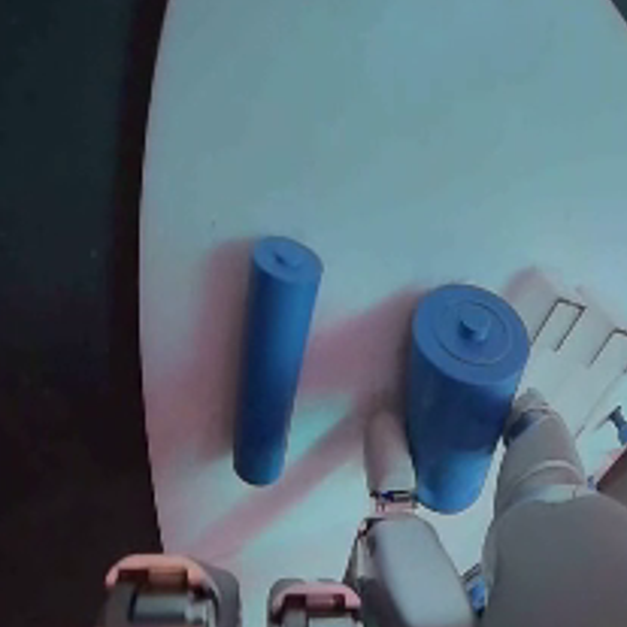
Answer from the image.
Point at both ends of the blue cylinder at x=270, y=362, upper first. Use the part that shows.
x=293, y=240 and x=254, y=483
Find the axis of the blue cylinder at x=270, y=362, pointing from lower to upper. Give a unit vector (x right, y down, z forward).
(0.23, -0.82, -0.52)
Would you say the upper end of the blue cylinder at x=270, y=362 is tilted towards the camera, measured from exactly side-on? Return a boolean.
True
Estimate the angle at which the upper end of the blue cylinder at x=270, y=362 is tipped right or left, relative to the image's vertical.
Right by 9 deg.
